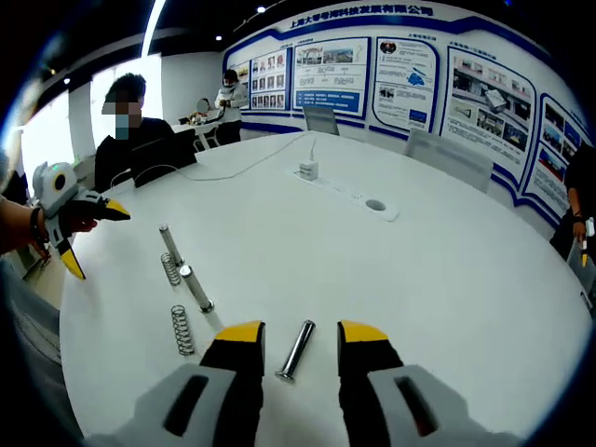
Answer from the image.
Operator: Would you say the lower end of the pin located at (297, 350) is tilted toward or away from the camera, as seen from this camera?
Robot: toward
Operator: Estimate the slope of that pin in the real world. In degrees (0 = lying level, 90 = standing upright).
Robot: 6°
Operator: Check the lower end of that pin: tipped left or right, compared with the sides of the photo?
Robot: left
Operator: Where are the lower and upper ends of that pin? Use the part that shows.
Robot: (283, 378) and (311, 320)
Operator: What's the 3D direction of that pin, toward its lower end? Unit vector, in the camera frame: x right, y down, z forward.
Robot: x=-0.37, y=0.44, z=-0.82
